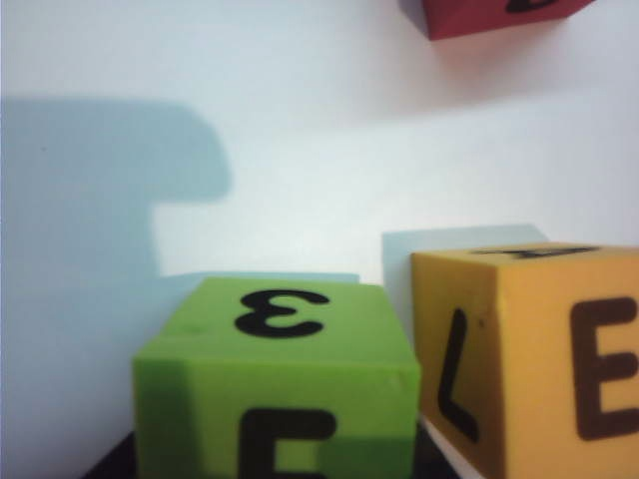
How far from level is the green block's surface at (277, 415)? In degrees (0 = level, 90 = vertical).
12 deg
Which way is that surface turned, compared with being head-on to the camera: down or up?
down
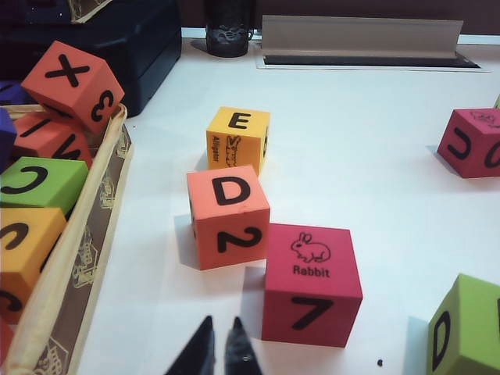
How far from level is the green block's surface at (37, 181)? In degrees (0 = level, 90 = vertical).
0 deg
